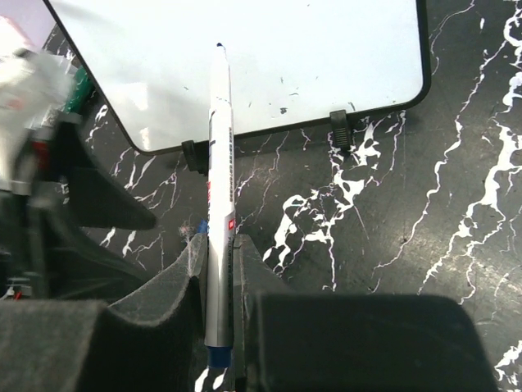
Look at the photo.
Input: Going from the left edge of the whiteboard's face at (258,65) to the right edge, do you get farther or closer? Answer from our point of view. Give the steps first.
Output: Normal (right, down, forward): x=-0.27, y=0.63, z=-0.73
Result: closer
